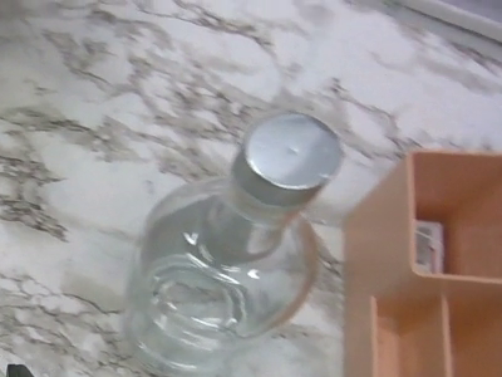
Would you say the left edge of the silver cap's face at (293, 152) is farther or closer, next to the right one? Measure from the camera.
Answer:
closer
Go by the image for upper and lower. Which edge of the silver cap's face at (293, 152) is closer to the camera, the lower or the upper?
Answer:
the lower edge
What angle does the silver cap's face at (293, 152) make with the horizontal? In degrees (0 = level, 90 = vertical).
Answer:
1 degree
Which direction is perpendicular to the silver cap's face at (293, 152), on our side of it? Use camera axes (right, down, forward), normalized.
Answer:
x=0.25, y=-0.46, z=-0.85
